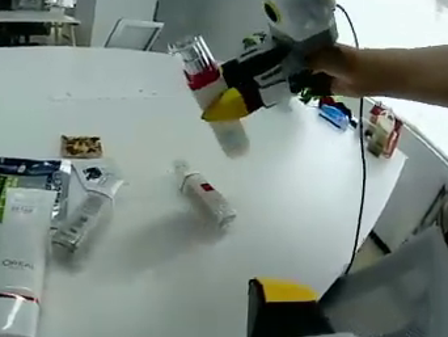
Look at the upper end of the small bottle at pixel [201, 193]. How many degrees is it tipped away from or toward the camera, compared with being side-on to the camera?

31 degrees away

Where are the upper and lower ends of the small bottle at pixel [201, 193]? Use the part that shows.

[173, 163] and [229, 223]

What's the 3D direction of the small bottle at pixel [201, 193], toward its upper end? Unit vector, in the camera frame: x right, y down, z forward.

(-0.65, -0.57, 0.51)

